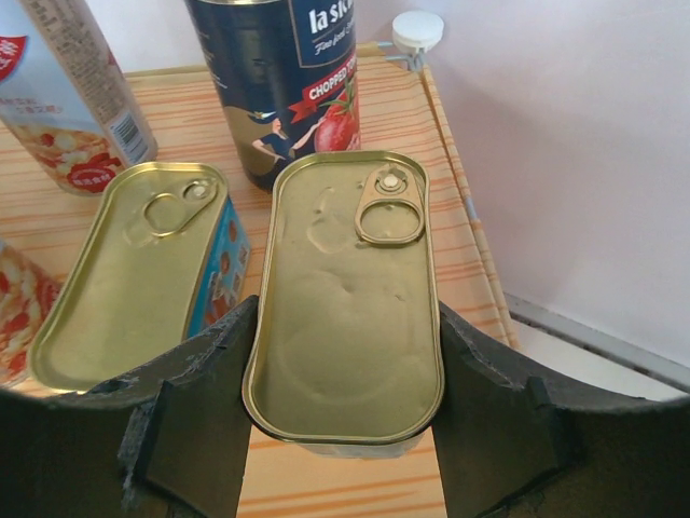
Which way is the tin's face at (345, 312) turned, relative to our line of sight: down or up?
up
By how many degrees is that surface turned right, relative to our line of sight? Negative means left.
-7
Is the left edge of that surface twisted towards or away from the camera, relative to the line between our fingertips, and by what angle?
6 deg away
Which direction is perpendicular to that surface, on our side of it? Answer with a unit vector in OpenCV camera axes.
x=-0.11, y=-0.51, z=-0.85
